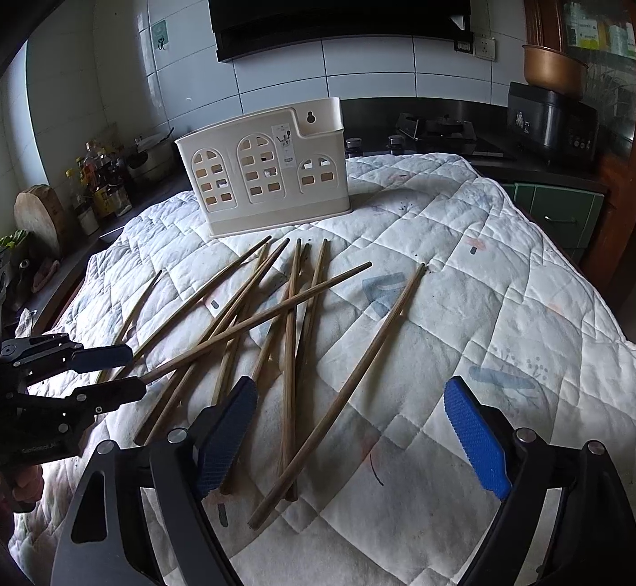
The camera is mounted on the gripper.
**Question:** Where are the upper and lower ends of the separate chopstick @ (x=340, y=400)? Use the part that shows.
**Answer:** (x=423, y=263) and (x=251, y=528)

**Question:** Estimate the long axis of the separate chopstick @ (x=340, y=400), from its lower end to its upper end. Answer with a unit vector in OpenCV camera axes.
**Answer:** [0.54, -0.56, 0.63]

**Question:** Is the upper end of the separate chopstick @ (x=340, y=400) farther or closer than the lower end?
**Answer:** Farther

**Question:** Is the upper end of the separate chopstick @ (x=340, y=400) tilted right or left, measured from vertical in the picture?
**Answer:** Right

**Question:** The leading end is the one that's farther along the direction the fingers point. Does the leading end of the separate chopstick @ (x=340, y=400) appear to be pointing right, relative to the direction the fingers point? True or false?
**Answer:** True

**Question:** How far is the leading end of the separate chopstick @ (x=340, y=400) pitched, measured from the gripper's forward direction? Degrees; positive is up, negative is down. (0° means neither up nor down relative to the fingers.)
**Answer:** 27

